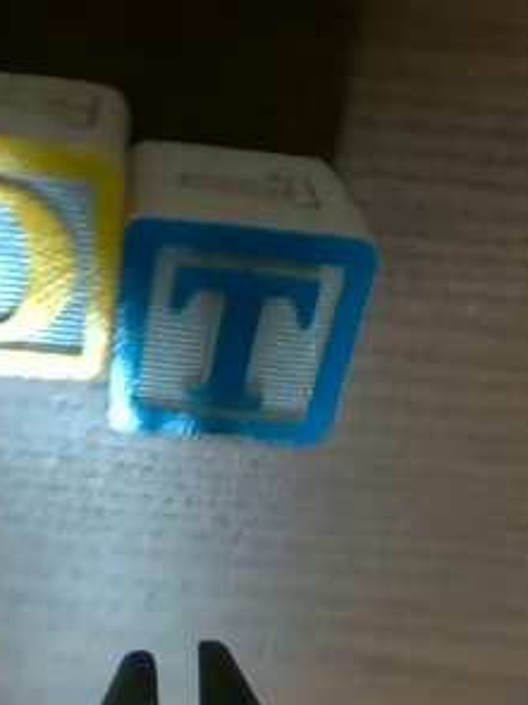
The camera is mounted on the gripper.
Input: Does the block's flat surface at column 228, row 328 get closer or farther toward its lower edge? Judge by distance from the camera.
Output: Farther.
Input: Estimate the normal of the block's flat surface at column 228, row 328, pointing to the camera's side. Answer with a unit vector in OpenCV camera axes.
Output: [0.13, 0.50, -0.86]
